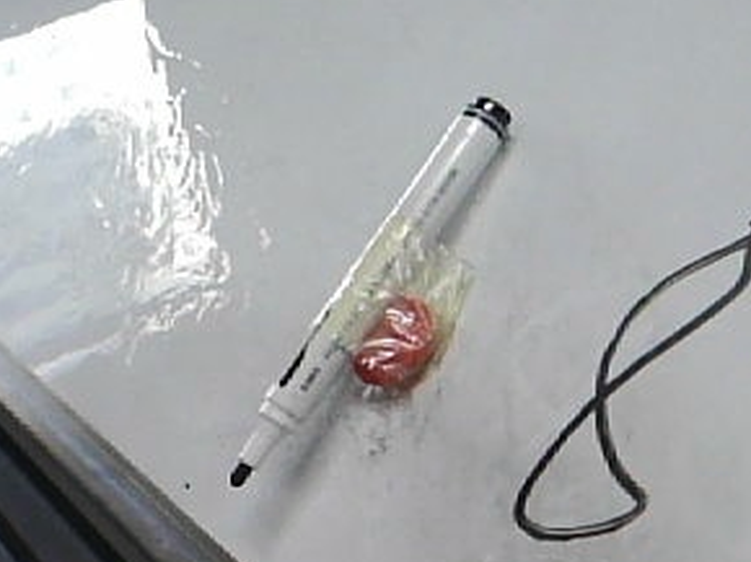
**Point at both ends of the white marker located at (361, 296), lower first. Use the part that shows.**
(231, 483) and (497, 102)

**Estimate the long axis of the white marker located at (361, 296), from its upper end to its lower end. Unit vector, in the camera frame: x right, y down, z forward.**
[-0.57, 0.82, -0.05]

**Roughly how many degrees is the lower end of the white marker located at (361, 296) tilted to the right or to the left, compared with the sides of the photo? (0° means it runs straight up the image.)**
To the left by 35°.

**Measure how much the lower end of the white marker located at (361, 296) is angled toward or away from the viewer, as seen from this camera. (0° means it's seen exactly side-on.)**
Toward the viewer by 2°.

